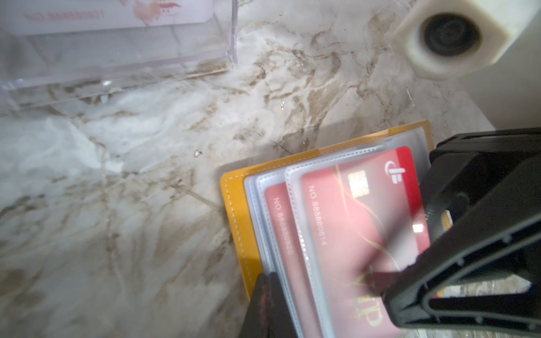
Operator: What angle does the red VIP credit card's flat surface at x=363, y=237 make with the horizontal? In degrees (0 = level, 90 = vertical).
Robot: 22°
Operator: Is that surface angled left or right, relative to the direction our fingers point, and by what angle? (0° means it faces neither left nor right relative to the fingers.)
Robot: 3° right
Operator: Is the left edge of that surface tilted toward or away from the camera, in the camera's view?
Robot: Toward the camera
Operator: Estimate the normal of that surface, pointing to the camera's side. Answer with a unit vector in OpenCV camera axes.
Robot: x=0.09, y=0.00, z=-1.00
